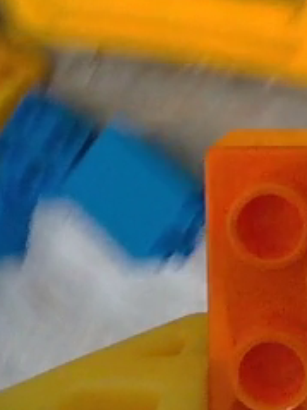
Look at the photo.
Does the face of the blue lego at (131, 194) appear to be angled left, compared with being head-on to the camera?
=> yes
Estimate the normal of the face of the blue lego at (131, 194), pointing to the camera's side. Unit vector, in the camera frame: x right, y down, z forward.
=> x=-0.45, y=-0.01, z=-0.89
